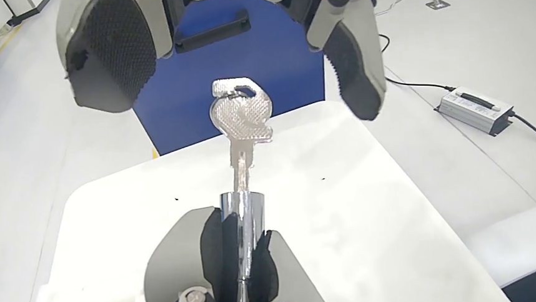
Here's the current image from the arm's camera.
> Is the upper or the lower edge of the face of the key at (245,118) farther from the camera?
Upper.
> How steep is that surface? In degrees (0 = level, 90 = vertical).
36 degrees.
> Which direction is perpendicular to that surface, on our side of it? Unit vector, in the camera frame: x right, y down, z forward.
[0.07, -0.32, -0.95]
